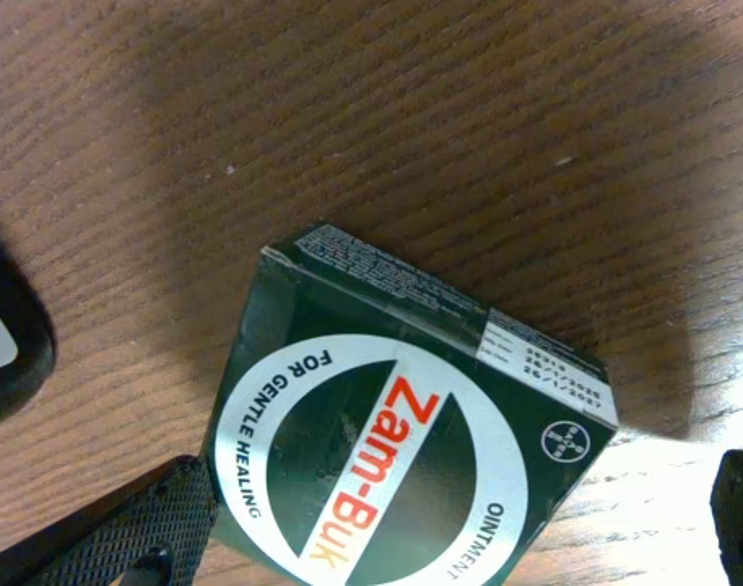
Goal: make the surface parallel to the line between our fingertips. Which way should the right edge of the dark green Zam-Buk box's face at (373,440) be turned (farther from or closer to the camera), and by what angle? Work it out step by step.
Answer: Normal (right, down, forward): (-0.27, 0.27, -0.92)
Line between the fingertips: (0.99, 0.01, -0.14)
Result: Turn it 7 degrees farther from the camera
